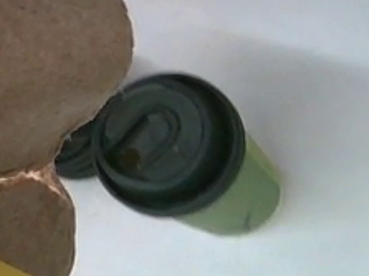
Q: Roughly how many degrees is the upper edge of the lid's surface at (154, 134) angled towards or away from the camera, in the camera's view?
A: 21° away
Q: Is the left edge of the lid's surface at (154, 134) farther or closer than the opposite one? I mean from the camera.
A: Farther
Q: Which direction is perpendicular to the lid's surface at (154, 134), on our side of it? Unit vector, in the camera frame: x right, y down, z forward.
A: x=-0.42, y=-0.32, z=-0.85
